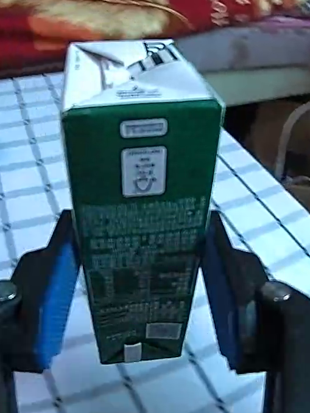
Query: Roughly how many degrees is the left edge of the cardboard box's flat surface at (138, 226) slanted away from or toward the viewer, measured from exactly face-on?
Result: 7° toward the viewer
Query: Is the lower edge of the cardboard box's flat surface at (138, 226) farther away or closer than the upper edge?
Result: farther away
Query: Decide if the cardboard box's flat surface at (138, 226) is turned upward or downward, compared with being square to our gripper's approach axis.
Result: downward
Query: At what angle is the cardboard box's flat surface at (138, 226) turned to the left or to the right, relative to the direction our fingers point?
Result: 4° to the right
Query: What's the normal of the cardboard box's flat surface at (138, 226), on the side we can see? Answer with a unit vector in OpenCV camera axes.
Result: x=0.12, y=0.66, z=-0.74
